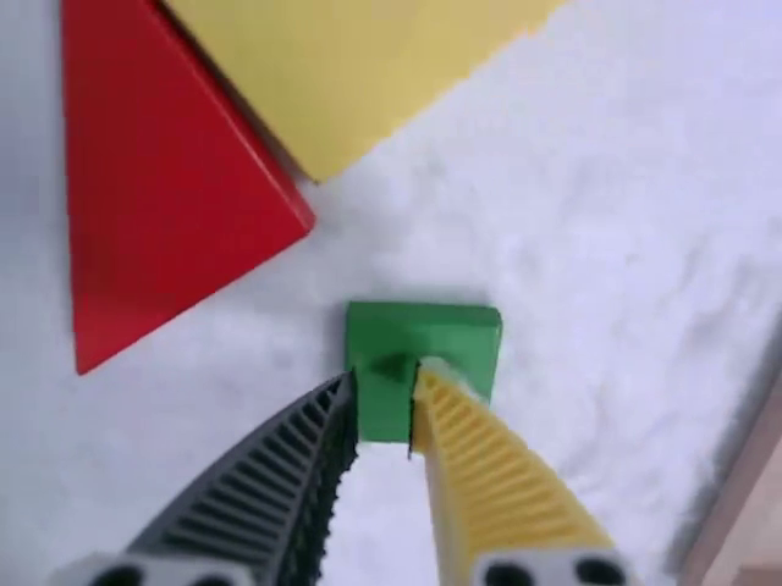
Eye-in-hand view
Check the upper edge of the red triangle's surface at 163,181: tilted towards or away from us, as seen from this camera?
Towards us
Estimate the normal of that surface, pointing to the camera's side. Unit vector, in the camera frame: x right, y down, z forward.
(-0.04, 0.46, -0.89)
